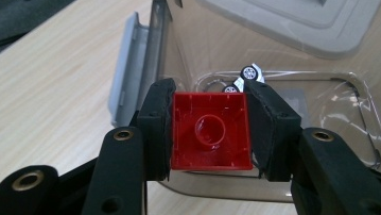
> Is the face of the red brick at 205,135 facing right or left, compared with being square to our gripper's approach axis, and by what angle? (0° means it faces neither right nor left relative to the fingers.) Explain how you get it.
Normal (right, down, forward): [0.01, -0.36, -0.93]
Fingers: [-0.01, -0.38, 0.92]
Result: 0 degrees
